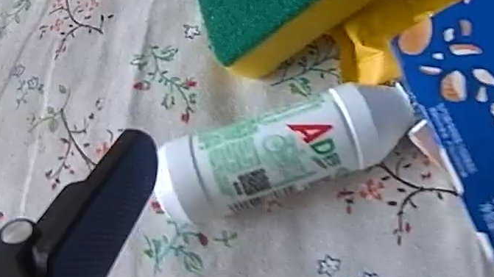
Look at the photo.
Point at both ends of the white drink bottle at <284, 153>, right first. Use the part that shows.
<412, 108> and <154, 191>
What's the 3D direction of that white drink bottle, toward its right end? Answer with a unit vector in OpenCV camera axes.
x=0.95, y=-0.30, z=-0.05
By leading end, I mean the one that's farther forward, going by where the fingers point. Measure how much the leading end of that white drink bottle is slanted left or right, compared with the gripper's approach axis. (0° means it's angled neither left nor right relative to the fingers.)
Right by 72 degrees.
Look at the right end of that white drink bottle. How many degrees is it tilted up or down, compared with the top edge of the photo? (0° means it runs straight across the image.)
Up by 18 degrees.
